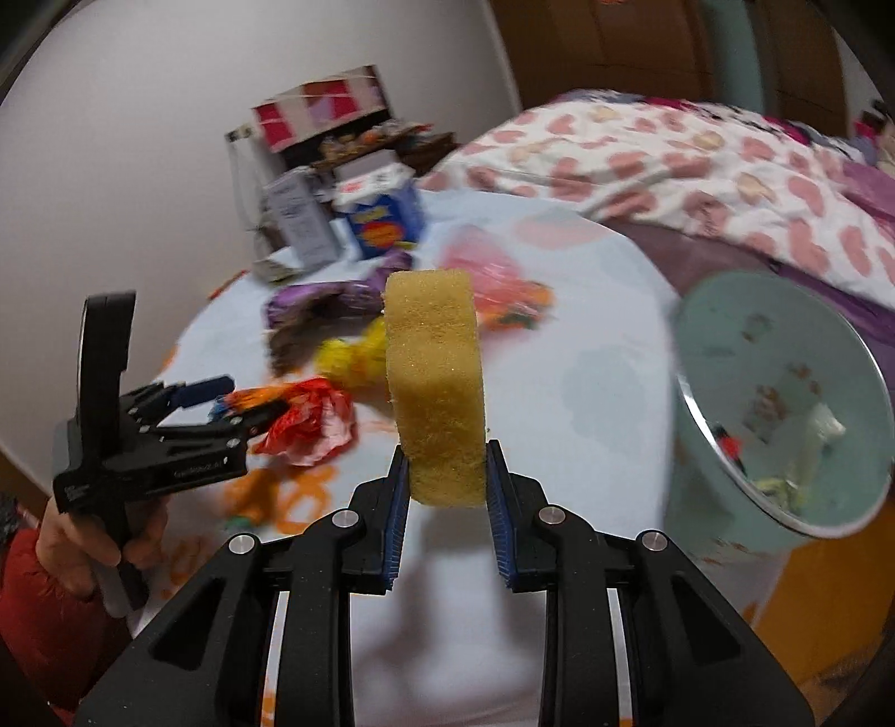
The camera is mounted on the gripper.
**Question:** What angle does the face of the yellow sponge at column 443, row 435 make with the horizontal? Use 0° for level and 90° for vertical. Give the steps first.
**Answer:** Normal (right, down, forward): [-0.01, 0.35, -0.94]
Up: [-0.27, -0.67, -0.69]
Result: 66 degrees

